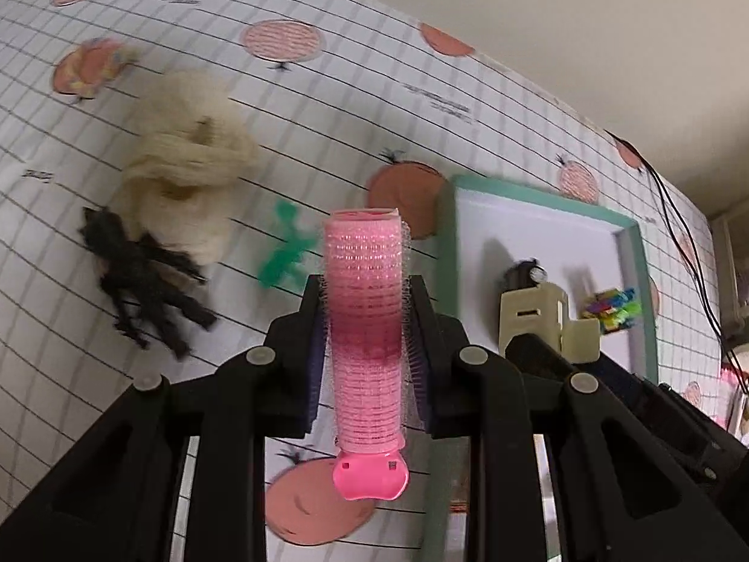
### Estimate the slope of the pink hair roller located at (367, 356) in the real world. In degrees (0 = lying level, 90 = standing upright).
27 deg.

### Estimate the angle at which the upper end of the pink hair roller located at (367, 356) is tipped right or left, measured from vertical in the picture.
3 deg left.

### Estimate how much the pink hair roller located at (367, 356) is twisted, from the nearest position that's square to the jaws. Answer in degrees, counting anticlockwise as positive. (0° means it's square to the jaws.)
3

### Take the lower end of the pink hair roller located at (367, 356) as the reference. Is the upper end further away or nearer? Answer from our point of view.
Nearer.

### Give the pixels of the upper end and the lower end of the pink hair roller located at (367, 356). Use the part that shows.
(360, 209) and (374, 500)

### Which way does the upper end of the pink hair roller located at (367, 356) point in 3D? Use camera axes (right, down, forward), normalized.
[-0.04, -0.96, -0.28]

